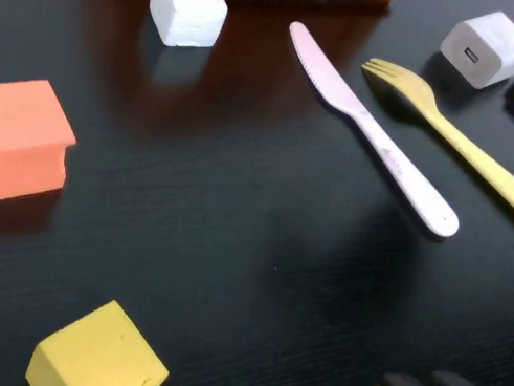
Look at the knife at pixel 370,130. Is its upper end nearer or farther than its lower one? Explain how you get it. Ends: upper 287,28; lower 454,233
Axis, lower to upper (right, down, forward): x=-0.53, y=-0.76, z=0.36
Result: Farther
